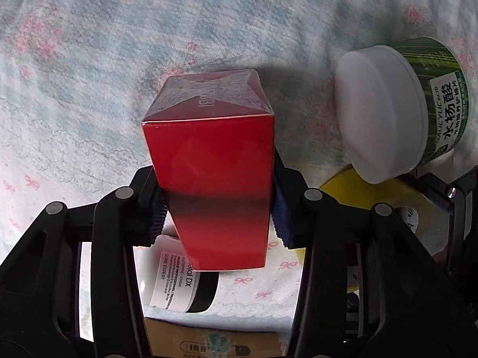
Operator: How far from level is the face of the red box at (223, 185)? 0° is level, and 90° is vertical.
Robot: 7 degrees
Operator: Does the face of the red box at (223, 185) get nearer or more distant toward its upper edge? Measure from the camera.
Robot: Nearer
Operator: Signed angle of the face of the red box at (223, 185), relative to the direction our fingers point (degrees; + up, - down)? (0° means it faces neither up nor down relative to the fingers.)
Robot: -2
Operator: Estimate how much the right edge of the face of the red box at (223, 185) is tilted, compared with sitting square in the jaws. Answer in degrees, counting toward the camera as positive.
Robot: 1
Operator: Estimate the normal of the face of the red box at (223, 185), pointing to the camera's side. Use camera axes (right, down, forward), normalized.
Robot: x=0.06, y=0.63, z=-0.77
